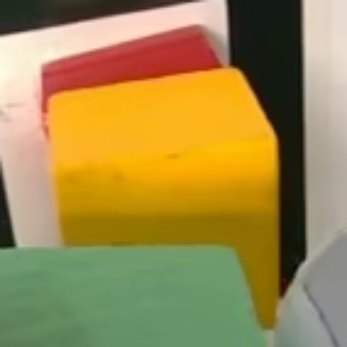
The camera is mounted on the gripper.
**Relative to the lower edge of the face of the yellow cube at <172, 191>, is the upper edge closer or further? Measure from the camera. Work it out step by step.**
Normal (right, down, forward): x=0.07, y=0.34, z=-0.94
Result: Closer

